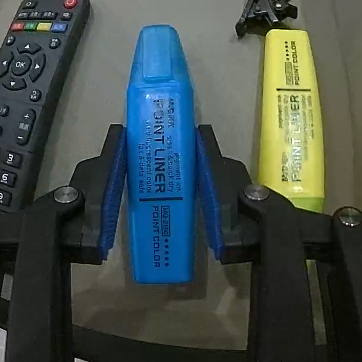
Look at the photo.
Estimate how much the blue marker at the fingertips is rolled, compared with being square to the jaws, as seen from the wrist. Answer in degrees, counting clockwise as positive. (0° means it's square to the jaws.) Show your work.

Ends: upper (160,25); lower (159,283)
Axis, lower to upper (right, down, forward): [-0.01, -1.00, 0.05]
Fingers: [-0.07, -0.61, 0.79]
Result: 0

